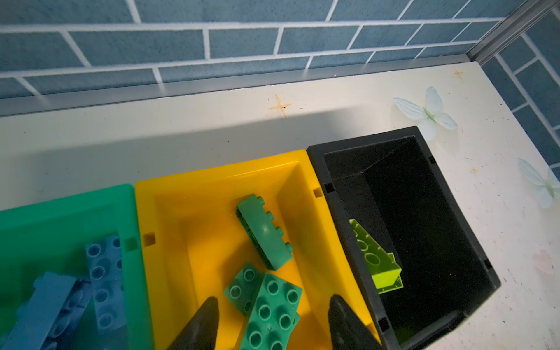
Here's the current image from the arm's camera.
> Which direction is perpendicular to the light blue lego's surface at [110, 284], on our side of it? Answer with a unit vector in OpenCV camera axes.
[0.21, -0.37, -0.91]
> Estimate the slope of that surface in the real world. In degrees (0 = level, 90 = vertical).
2°
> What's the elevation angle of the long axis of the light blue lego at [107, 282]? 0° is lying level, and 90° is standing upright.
1°
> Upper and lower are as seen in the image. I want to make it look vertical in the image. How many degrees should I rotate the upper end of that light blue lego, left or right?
turn it right by 6°
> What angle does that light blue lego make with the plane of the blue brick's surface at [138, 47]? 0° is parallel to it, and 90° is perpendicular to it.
88°
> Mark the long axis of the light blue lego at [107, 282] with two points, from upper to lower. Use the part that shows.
[102, 237] and [112, 330]
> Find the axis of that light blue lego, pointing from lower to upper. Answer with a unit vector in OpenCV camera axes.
[-0.32, -0.90, 0.30]
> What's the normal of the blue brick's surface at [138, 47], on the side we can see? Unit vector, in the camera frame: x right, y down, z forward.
[0.32, 0.91, -0.27]
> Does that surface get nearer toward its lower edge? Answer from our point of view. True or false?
false
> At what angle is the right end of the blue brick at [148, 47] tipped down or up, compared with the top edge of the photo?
0°
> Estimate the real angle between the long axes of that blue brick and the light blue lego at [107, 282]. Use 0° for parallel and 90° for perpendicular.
89°
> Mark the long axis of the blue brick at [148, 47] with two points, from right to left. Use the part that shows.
[204, 47] and [78, 48]
